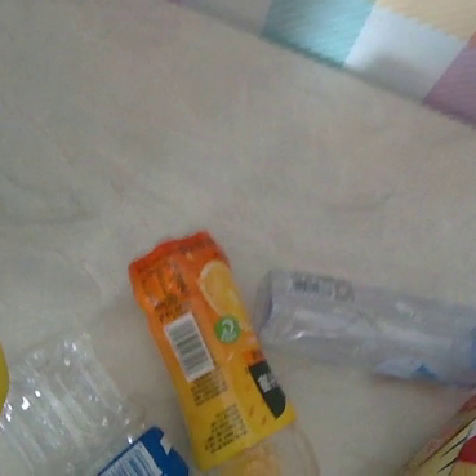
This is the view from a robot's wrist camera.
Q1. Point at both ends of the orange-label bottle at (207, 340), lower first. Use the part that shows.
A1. (246, 451) and (171, 240)

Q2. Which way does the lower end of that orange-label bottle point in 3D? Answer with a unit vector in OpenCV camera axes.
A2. (0.37, 0.90, -0.25)

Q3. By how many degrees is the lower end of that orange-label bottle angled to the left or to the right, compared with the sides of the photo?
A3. 20° right

